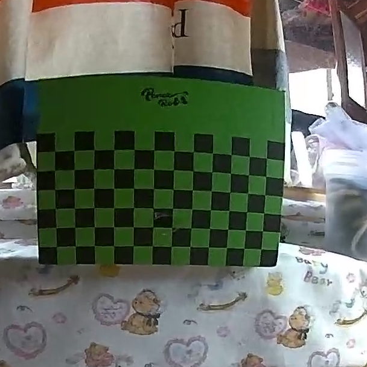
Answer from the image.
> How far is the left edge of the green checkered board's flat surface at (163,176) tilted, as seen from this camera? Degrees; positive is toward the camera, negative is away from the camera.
6
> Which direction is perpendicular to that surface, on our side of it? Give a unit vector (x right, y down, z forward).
[0.16, 0.03, -0.99]
